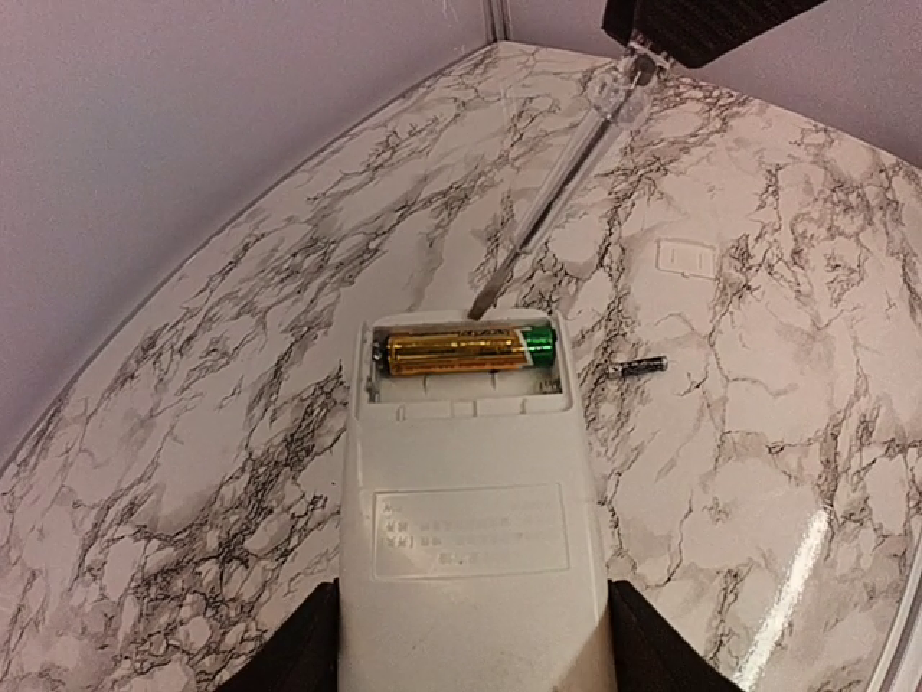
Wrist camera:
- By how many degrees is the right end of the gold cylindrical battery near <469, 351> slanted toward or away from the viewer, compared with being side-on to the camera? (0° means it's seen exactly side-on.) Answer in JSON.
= {"direction": "none", "degrees": 0}
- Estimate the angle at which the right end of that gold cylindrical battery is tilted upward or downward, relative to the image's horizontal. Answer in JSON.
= {"direction": "up", "degrees": 5}
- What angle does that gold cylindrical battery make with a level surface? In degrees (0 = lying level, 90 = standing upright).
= 7°
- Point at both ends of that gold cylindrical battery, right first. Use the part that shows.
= <555, 344> and <382, 358>
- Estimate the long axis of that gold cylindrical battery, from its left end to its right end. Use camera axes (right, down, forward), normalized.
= (1.00, -0.08, -0.01)
